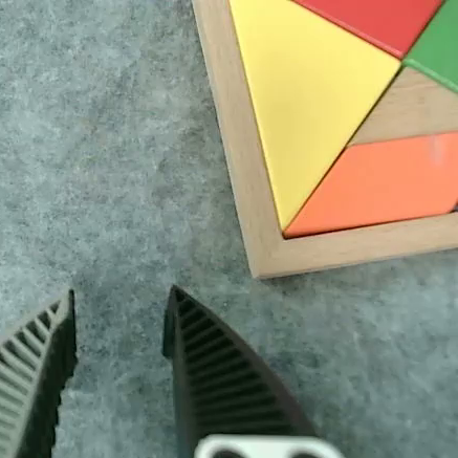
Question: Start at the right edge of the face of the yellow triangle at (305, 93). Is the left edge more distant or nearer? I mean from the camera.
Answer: nearer

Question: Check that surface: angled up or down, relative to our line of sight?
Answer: up

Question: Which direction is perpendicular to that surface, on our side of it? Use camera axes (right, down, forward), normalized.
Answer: [0.12, -0.24, -0.96]

